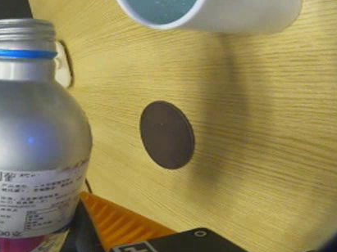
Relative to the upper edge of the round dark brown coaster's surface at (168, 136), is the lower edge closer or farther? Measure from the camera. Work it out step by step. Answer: Normal (right, down, forward): x=-0.66, y=0.29, z=-0.69
Result: farther
